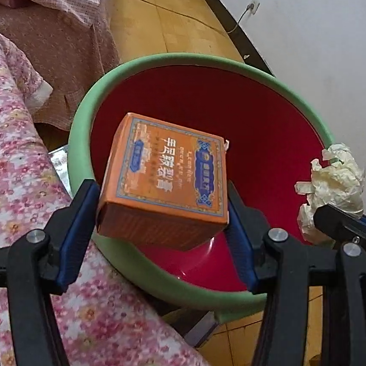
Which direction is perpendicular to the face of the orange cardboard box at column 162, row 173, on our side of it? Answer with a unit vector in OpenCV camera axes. x=0.31, y=-0.41, z=-0.86
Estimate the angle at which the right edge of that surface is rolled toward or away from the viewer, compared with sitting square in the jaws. Away from the viewer by 13°.
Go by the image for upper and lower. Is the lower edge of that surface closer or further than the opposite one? Closer.
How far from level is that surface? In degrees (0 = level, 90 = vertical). 5°.
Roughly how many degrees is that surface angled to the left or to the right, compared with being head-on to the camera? To the right by 16°.
